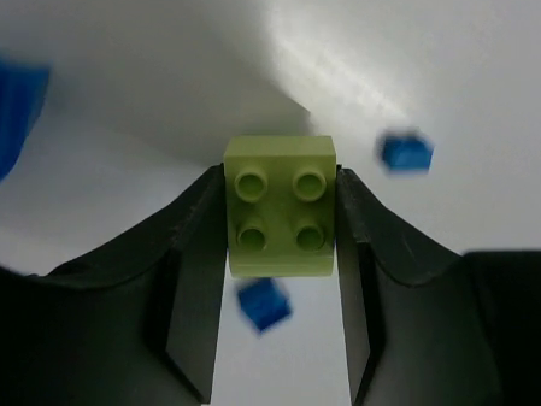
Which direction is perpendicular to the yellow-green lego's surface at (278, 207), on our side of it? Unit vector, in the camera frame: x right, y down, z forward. [-0.04, 0.44, -0.90]
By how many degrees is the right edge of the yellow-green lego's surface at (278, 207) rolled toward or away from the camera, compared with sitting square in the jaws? 1° away
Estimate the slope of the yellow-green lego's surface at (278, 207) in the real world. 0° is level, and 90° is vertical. 14°
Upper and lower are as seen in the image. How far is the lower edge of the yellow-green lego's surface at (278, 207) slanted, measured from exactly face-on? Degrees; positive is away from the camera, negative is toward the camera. 27
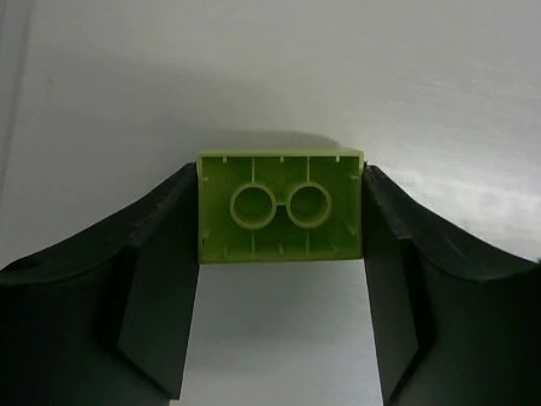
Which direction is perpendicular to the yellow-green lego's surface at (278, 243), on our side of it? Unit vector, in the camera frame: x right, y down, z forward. [0.04, 0.10, -0.99]
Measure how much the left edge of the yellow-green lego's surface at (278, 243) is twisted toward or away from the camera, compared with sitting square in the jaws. 6° toward
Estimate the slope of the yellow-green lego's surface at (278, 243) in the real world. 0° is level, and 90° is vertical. 5°
